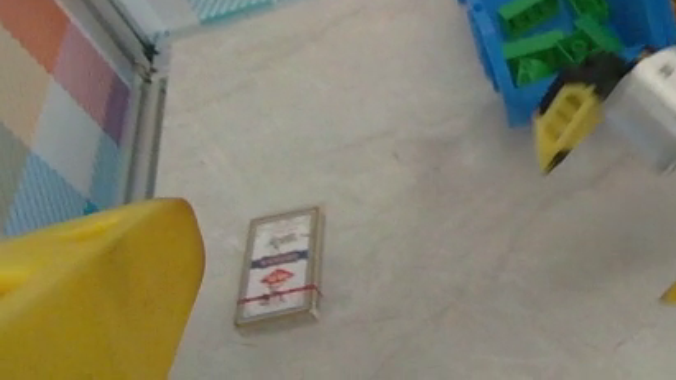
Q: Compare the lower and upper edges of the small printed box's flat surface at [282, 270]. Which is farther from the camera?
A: upper
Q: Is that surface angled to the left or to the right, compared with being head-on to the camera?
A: left
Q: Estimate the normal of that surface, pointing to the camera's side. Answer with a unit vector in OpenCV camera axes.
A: (-0.31, -0.51, -0.80)
